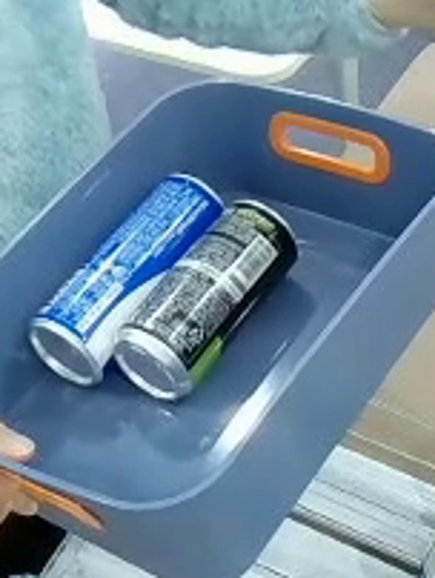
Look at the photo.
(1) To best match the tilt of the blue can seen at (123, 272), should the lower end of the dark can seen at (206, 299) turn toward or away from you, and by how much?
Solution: Turn it 1 deg toward me.
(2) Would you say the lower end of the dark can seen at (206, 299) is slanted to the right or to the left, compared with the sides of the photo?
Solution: Left.
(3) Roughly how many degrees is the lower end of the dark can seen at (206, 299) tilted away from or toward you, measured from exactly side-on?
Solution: 28 deg toward.
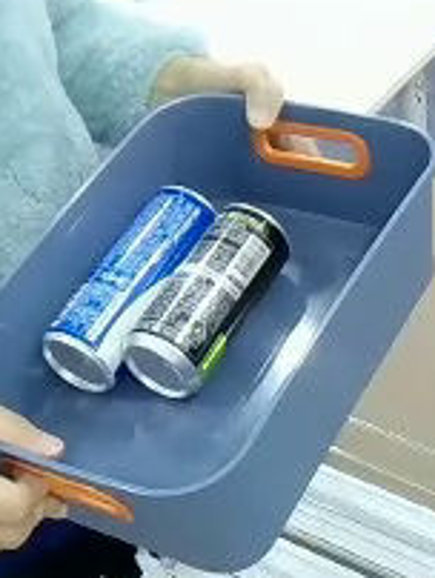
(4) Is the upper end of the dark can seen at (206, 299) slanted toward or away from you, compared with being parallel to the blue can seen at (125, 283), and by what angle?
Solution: 2 deg away.
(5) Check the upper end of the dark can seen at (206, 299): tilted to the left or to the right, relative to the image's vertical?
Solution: Right.
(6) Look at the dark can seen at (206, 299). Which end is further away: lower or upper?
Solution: Upper.
